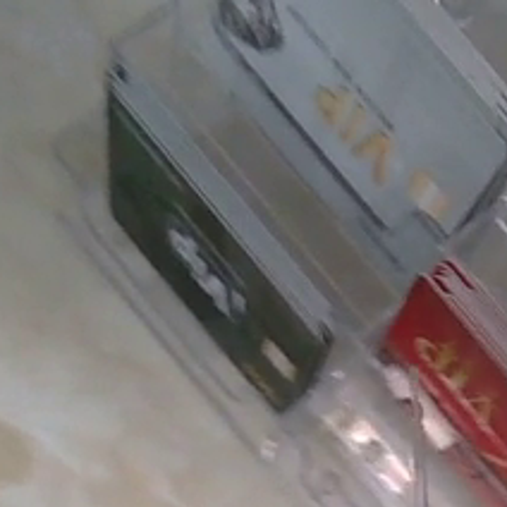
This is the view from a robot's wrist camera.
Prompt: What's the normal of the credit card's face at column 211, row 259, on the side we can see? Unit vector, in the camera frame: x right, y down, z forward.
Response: x=-0.77, y=0.45, z=-0.45

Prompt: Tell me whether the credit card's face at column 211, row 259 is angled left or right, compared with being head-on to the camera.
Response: Left.

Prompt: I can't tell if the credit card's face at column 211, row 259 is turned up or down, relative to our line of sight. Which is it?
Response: Down.

